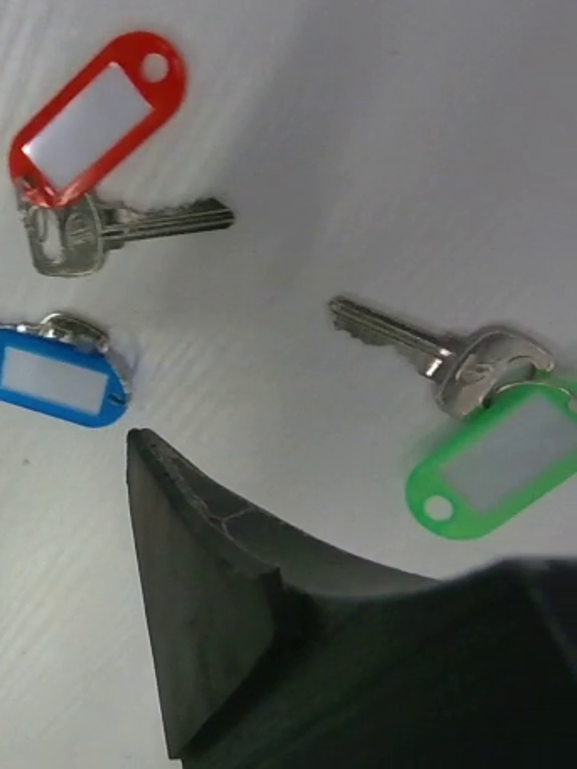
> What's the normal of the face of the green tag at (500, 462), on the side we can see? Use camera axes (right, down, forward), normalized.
[-0.22, 0.13, -0.97]
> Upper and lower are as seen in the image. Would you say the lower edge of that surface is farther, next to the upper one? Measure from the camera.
Yes.
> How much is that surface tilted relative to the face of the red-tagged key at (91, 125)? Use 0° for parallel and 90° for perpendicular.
24 degrees.
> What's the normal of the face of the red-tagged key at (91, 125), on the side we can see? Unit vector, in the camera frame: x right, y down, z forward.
[0.08, 0.43, -0.90]
